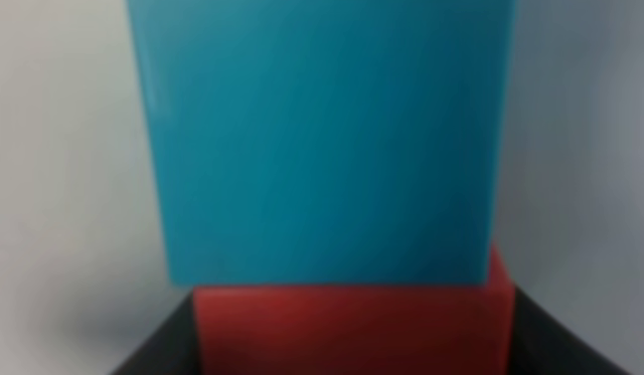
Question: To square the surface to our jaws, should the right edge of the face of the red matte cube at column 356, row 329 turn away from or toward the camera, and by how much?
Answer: turn it 3 deg away from the camera

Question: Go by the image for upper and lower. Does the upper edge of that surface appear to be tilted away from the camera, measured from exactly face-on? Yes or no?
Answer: no

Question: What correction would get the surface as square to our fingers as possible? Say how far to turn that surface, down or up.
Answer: turn it 1 deg up

